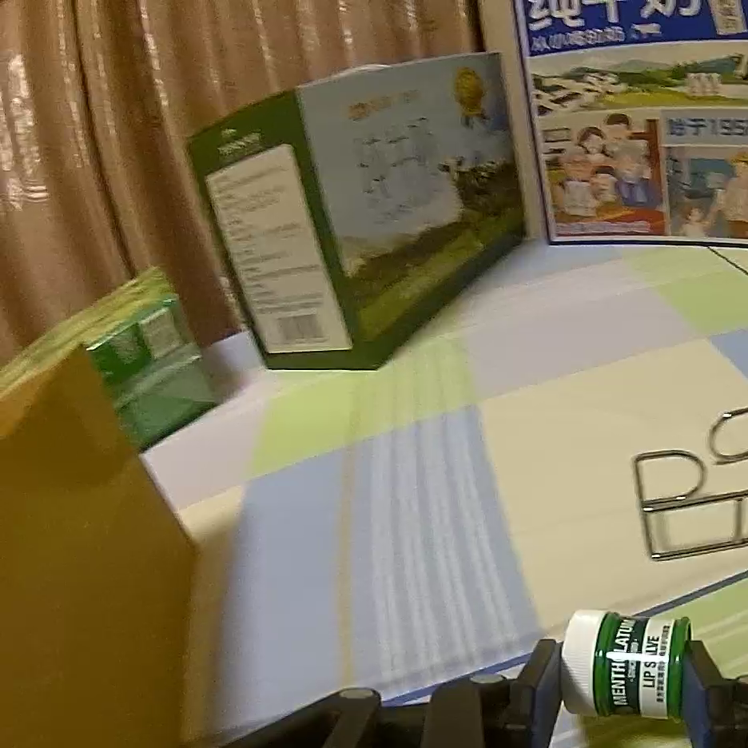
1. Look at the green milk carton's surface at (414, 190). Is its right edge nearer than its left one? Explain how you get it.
Normal (right, down, forward): x=0.76, y=0.02, z=-0.65
Result: no
